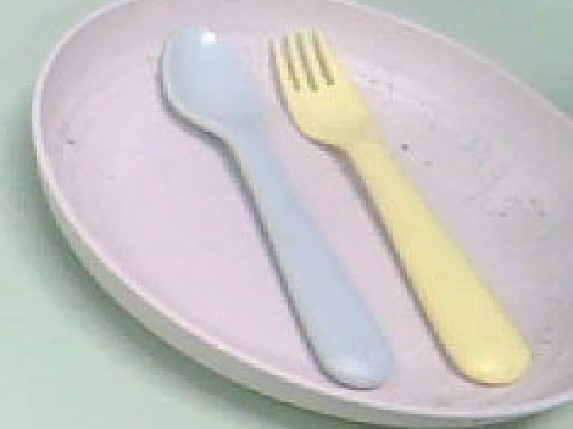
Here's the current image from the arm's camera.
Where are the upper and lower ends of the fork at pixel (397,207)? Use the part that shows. (287,36) and (510,382)
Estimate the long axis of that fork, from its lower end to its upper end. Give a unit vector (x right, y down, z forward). [-0.38, -0.69, 0.62]
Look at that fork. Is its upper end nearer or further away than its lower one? Further away
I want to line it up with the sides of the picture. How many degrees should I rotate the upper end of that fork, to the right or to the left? Turn it 33° to the right
